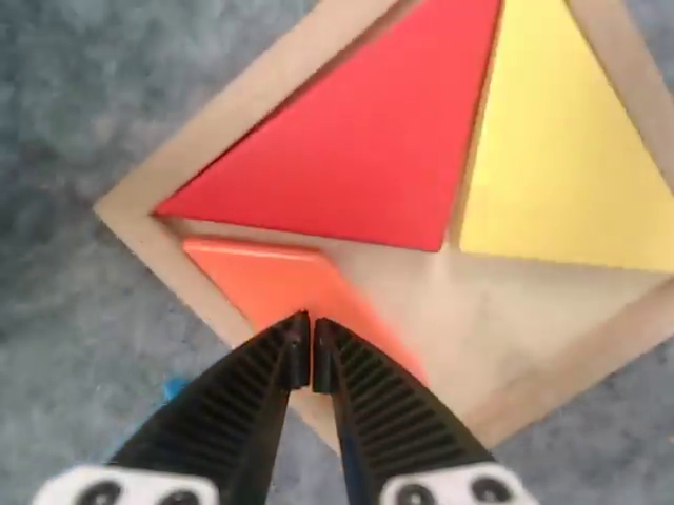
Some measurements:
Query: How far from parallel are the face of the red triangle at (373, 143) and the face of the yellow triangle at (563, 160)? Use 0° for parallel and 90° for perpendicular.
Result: 1°
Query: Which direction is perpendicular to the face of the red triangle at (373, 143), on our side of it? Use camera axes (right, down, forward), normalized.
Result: x=0.06, y=0.33, z=-0.94
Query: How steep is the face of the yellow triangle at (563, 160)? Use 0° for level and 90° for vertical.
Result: 1°
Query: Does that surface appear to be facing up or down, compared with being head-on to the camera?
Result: down
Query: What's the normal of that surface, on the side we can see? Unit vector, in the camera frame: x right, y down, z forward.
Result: x=0.06, y=0.31, z=-0.95
